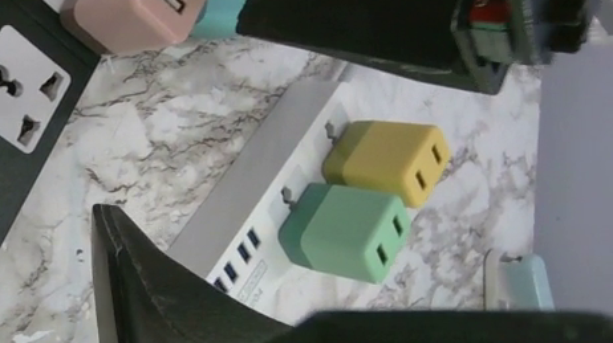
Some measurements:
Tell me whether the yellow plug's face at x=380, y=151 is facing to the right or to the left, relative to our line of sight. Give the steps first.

Normal (right, down, forward): (-0.36, -0.67, -0.65)
Result: To the left

